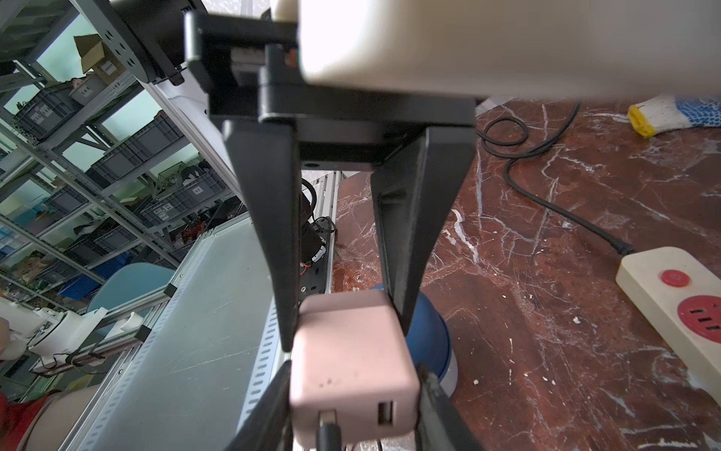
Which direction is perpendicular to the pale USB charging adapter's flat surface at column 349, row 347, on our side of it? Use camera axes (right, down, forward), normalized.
[0.00, -0.91, -0.42]
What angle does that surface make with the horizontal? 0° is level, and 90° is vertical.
29°
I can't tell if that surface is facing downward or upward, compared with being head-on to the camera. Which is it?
upward
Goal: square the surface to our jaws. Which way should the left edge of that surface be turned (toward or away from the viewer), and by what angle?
turn it 1° toward the viewer
